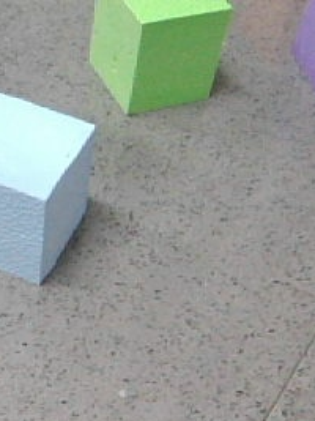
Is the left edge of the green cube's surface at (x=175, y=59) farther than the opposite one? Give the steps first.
Normal (right, down, forward): x=0.46, y=0.66, z=-0.60
Result: no
